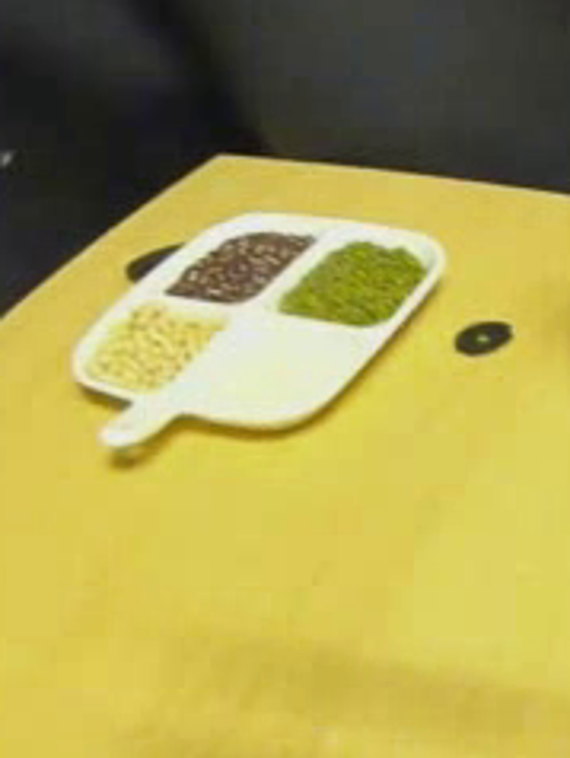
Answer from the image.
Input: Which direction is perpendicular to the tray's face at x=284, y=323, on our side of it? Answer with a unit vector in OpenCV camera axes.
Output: [-0.19, -0.76, -0.62]
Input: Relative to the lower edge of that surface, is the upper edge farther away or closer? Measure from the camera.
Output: Farther away.
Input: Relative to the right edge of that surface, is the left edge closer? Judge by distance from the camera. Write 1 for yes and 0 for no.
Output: 0
